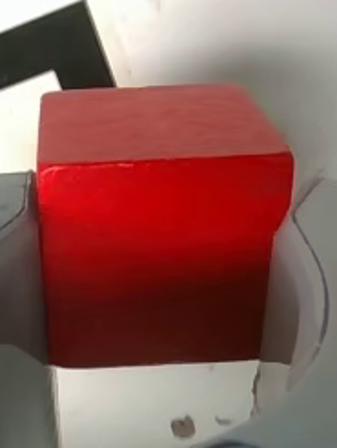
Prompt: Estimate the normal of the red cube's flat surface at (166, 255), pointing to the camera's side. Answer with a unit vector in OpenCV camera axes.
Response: x=0.06, y=0.42, z=-0.91

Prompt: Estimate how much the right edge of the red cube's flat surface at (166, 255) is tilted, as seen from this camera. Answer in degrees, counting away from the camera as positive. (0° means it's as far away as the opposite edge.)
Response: 3

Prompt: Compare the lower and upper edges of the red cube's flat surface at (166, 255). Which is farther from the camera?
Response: The lower edge

